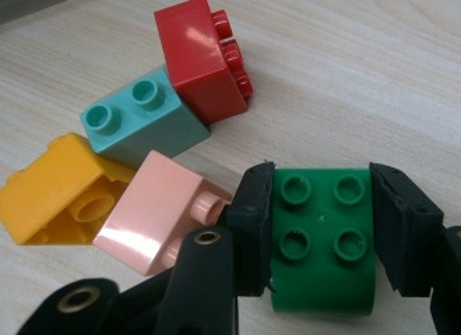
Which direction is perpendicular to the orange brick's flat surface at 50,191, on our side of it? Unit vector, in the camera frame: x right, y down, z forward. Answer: (-0.26, -0.26, -0.93)
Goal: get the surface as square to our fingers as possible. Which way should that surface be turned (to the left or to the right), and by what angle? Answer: turn it 4 deg to the right
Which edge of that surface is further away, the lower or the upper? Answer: the upper edge
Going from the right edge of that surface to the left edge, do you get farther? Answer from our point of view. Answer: yes
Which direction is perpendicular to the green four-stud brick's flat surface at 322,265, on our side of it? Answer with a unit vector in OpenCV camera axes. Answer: (-0.23, -0.25, -0.94)
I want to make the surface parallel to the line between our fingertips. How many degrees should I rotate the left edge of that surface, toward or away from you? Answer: turn it 2 deg toward me
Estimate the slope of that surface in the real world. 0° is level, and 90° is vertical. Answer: 2 deg
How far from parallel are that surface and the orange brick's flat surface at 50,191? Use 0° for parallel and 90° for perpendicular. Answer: 2 deg
